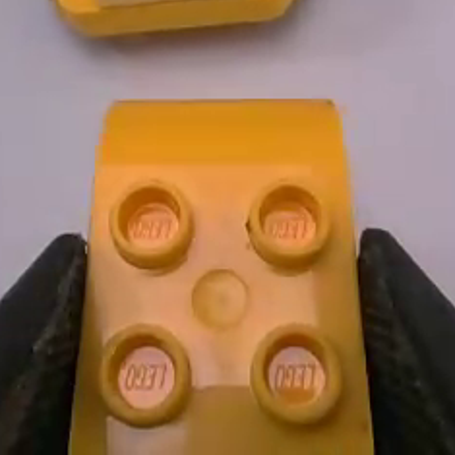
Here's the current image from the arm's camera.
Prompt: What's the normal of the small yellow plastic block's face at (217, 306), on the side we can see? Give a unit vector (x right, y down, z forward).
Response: x=-0.01, y=-0.24, z=-0.97

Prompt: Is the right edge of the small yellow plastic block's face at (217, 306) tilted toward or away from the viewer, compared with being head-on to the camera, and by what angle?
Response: 1 deg toward

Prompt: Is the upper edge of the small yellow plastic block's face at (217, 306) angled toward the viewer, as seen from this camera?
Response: no

